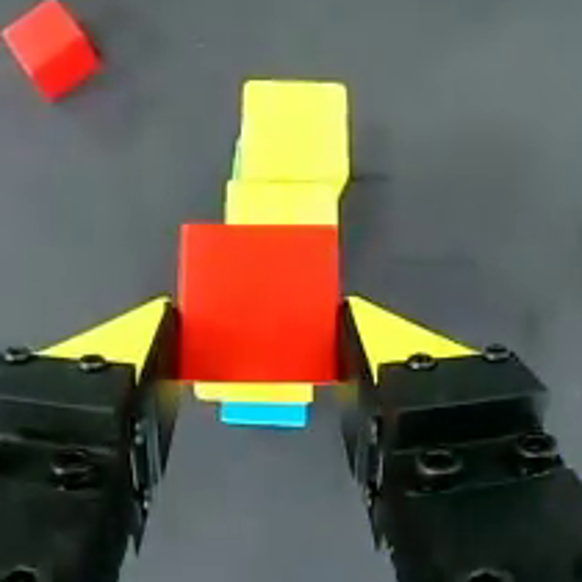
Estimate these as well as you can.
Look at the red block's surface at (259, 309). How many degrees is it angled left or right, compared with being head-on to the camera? right by 5°
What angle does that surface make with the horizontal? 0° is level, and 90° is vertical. 8°
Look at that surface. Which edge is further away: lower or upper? upper
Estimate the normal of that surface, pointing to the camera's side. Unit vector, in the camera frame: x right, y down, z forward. x=0.13, y=-0.17, z=-0.98
